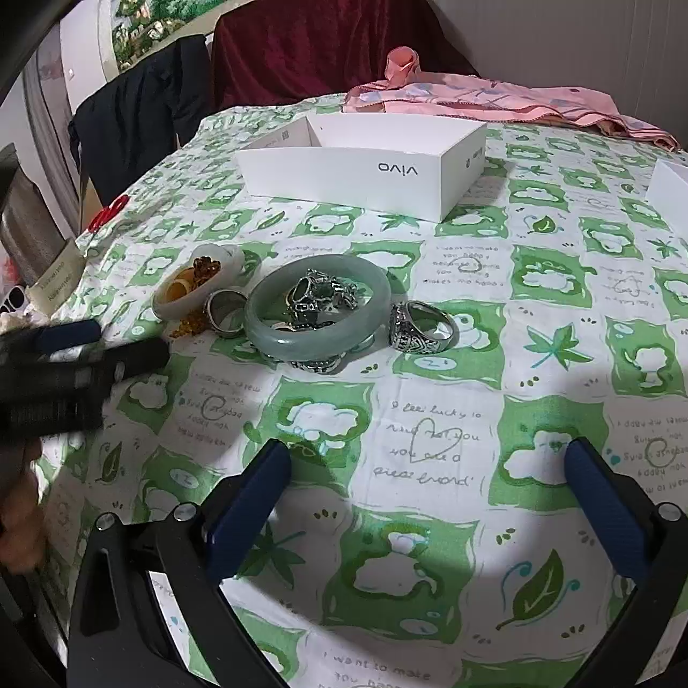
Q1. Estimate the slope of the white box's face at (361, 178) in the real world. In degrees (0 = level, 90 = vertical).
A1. 87 degrees.

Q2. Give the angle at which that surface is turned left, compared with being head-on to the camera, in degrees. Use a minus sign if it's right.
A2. 36

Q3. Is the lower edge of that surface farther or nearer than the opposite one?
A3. Farther.

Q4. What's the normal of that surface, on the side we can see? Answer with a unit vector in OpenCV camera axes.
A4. [-0.54, 0.71, -0.46]

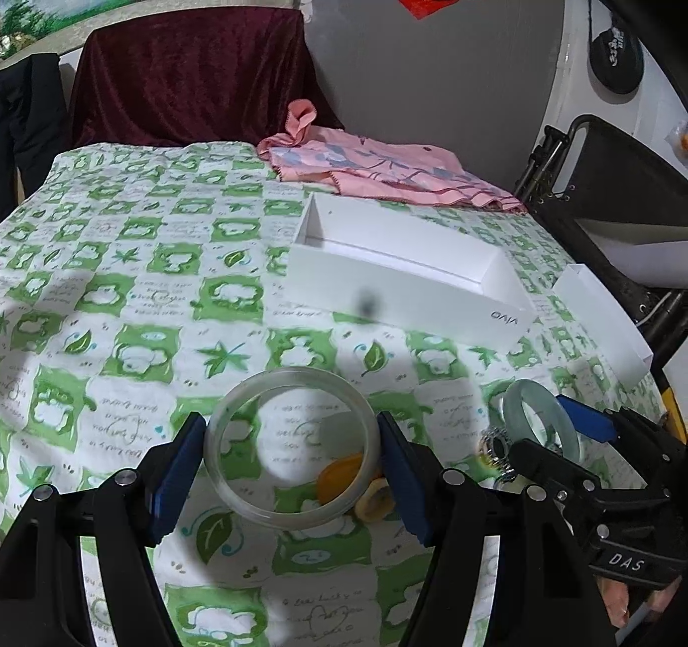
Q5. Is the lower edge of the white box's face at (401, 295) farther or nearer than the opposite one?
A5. Farther.

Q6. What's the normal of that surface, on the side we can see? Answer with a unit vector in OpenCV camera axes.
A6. [-0.05, 0.67, -0.74]

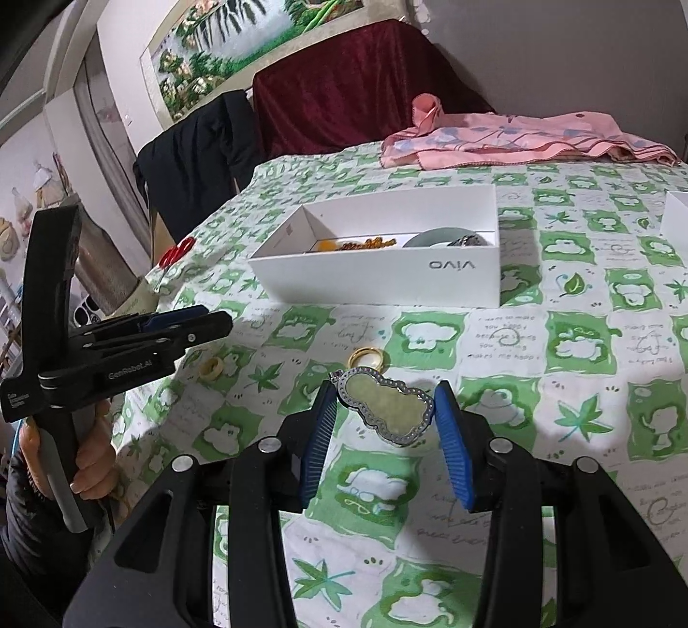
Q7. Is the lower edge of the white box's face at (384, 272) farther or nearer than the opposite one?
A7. Farther.

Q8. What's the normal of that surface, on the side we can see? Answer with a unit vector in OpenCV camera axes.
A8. [-0.38, 0.70, -0.61]

